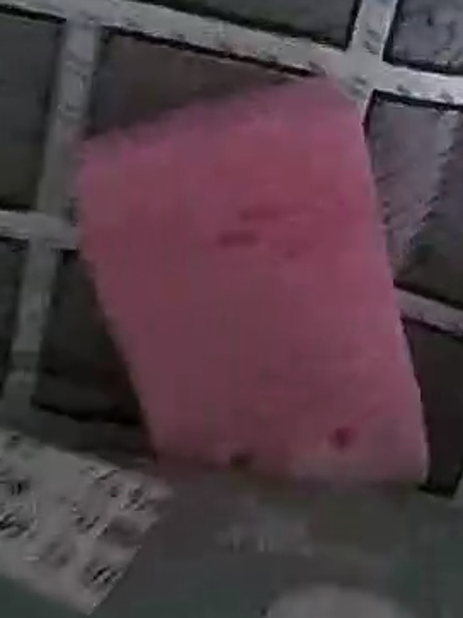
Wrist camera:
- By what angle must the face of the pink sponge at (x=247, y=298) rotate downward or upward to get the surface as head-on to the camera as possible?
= Turn it 27° up
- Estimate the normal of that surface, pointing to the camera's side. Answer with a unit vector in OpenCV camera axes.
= [0.02, 0.47, -0.88]
